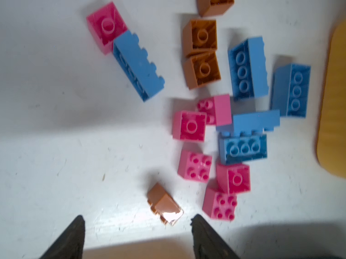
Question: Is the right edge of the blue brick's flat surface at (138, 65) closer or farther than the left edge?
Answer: Farther.

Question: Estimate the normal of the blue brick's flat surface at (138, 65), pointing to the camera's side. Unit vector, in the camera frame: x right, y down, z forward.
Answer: x=0.35, y=0.05, z=-0.93

